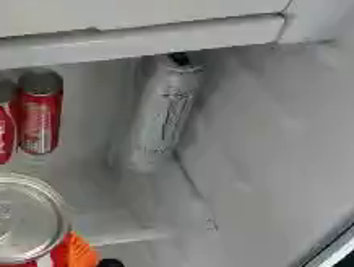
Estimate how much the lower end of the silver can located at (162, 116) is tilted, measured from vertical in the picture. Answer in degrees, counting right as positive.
-19

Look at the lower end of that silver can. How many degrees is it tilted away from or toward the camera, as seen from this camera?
Away from the camera by 36°.

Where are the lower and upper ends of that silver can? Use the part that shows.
(142, 175) and (184, 53)

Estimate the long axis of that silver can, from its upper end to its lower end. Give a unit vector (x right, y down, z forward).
[-0.26, 0.76, 0.60]

